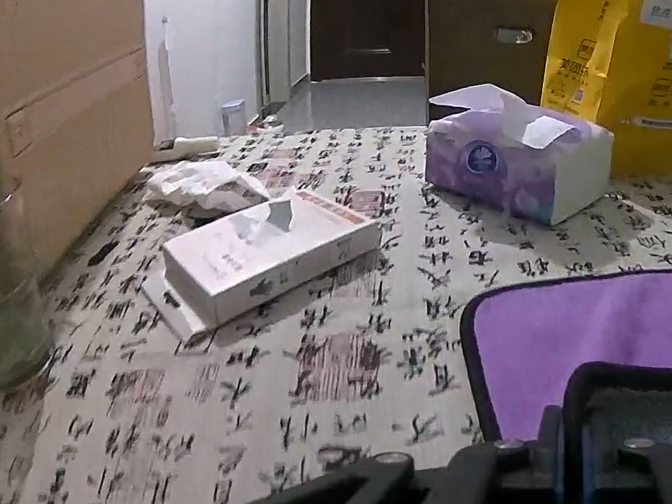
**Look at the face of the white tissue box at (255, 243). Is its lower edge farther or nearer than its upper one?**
Nearer.

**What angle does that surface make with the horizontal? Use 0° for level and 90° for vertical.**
1 degree.

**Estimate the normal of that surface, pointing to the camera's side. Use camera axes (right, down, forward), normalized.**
(-0.09, -0.87, -0.48)

